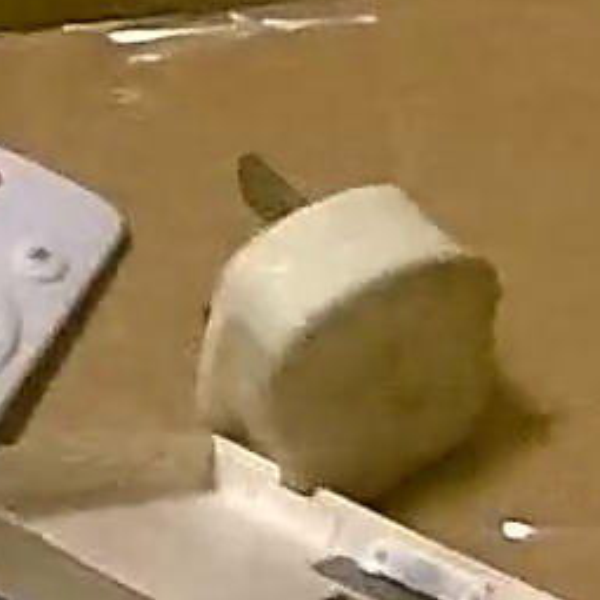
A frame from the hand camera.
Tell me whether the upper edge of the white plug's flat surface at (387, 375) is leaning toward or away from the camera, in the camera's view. toward
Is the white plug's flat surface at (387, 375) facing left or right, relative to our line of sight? right
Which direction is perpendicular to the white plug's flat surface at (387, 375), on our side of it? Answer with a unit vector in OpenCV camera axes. x=0.58, y=0.51, z=-0.64
